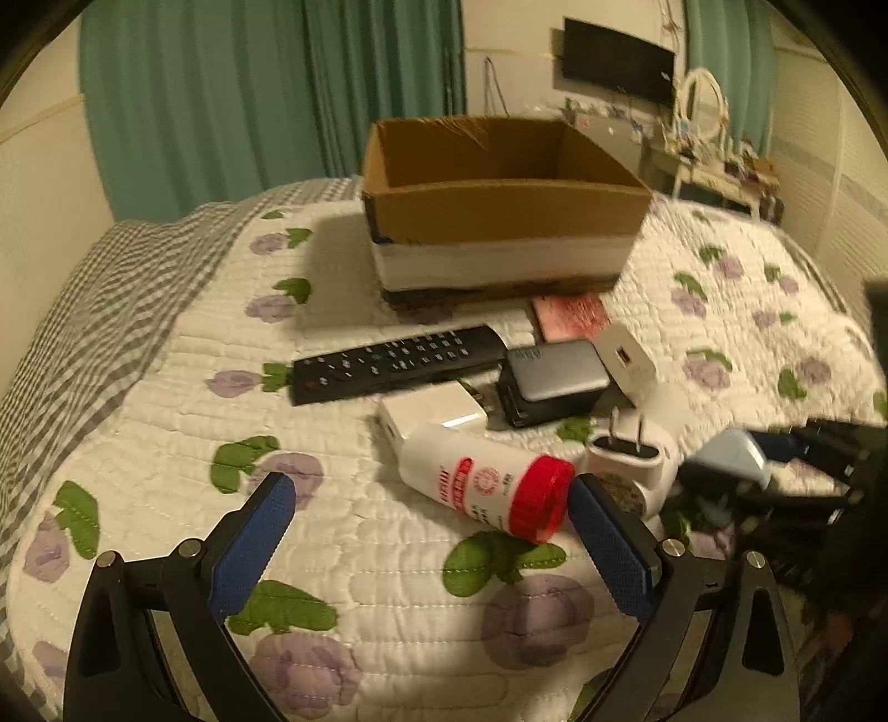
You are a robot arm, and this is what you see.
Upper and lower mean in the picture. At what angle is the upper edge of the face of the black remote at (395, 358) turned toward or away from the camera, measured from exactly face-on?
away from the camera by 46°
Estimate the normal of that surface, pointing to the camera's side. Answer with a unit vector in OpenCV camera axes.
(0.06, -0.71, -0.70)
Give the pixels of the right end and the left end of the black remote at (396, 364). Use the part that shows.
(504, 341) and (288, 388)
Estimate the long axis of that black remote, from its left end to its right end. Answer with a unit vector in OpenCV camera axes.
(0.93, -0.20, 0.30)
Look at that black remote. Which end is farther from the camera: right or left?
the right end
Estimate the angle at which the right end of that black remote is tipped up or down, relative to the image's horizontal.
up by 12°
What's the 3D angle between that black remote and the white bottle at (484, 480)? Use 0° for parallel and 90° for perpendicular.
60°
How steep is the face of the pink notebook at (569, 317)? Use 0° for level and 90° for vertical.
18°
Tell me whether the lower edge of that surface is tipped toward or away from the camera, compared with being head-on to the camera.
toward the camera
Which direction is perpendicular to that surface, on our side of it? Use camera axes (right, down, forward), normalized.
(0.05, -0.55, -0.83)
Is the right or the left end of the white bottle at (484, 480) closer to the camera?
the right end
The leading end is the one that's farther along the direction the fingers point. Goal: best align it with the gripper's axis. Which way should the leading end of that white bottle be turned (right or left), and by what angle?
turn it right by 47°
